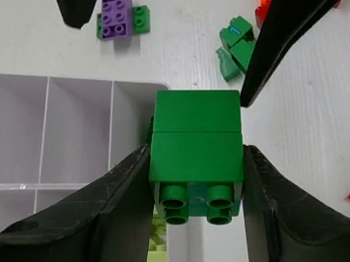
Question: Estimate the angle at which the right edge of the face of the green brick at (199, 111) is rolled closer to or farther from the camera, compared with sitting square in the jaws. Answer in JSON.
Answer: {"direction": "farther", "degrees": 1}

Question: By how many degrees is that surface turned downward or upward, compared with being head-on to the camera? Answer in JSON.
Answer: {"direction": "up", "degrees": 36}

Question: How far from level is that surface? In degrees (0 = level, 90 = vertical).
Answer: 23 deg

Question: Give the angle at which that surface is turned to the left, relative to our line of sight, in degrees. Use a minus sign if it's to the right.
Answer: 1

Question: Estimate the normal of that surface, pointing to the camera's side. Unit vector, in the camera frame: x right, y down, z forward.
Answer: (-0.07, -0.54, -0.84)

